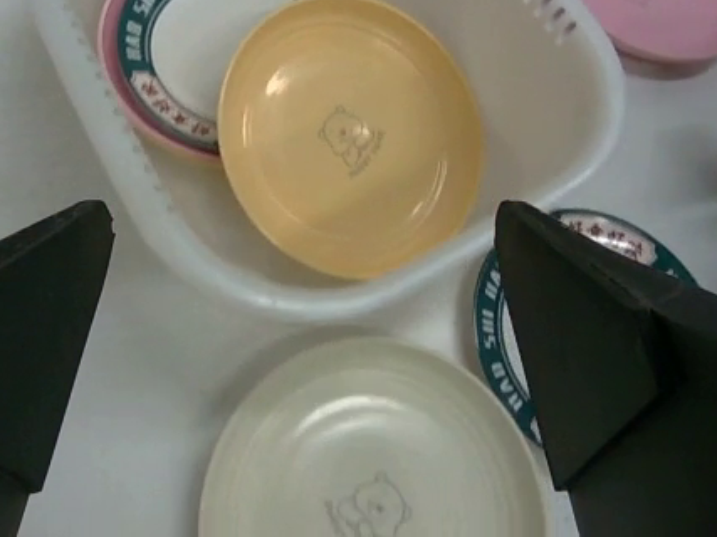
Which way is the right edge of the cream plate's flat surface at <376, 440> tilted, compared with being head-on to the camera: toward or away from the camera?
Away.
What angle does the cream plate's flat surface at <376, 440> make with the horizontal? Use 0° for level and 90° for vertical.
1°.
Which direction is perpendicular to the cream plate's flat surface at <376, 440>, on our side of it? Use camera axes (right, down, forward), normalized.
x=0.18, y=-0.33, z=-0.93
